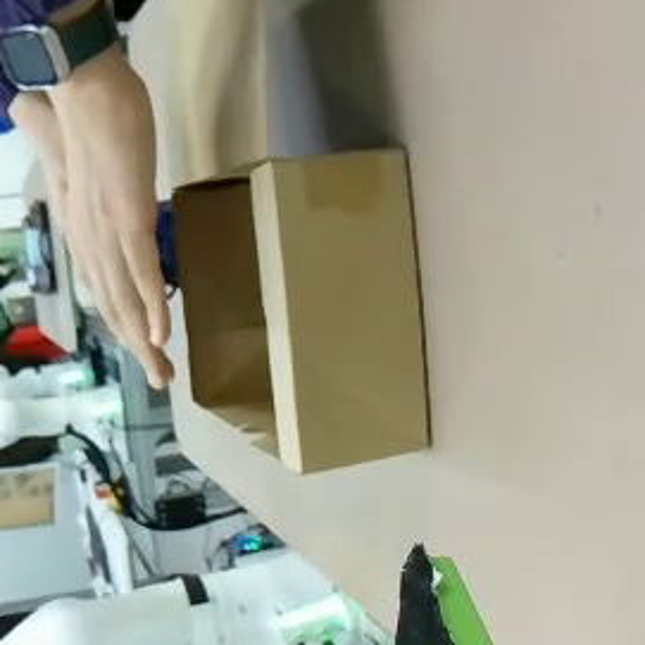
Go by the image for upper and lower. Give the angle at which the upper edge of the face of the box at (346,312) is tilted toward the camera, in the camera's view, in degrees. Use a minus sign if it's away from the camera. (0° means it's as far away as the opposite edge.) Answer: 5
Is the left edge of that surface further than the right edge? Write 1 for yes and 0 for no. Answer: 0
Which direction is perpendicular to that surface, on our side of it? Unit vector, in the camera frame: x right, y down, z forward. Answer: (0.40, 0.08, -0.91)
